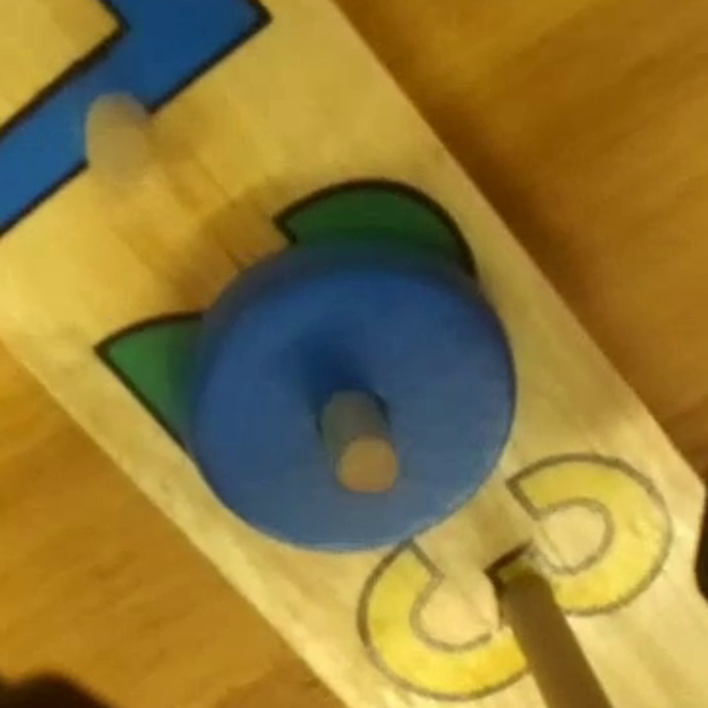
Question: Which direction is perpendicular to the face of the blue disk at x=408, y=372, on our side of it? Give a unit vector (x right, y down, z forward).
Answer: x=0.11, y=0.38, z=-0.92

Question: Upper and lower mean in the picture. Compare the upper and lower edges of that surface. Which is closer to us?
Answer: The upper edge

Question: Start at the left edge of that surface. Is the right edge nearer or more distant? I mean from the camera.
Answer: More distant

